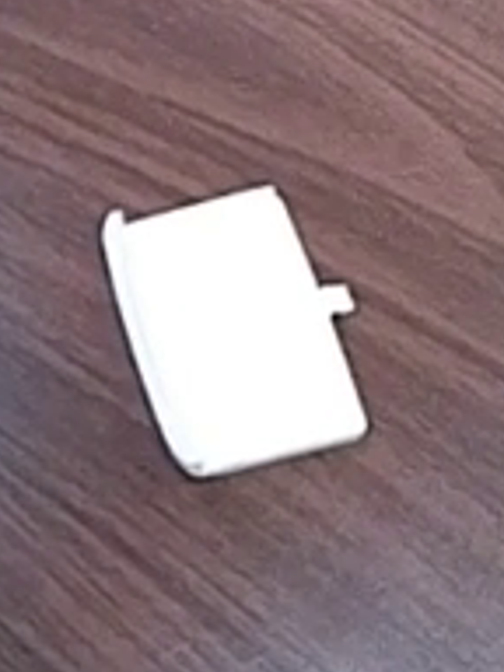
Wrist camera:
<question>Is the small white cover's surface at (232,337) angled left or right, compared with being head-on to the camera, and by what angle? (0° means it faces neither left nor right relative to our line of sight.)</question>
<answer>5 deg right</answer>
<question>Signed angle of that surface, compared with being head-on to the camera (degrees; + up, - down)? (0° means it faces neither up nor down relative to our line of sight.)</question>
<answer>28</answer>
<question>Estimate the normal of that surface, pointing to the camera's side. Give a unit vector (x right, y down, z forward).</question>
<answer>(0.09, -0.48, -0.87)</answer>
